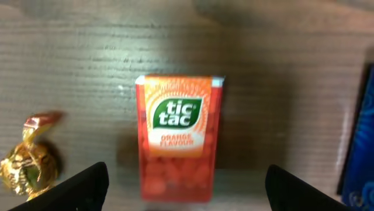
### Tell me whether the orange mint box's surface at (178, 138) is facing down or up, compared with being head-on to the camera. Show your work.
Normal (right, down, forward): (0.02, 0.26, -0.96)
Result: Down.

